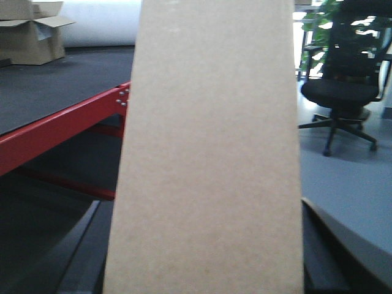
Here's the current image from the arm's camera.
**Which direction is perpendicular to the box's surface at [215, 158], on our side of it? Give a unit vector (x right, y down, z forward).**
x=-0.04, y=-0.19, z=-0.98

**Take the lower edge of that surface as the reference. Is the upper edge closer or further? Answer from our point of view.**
further

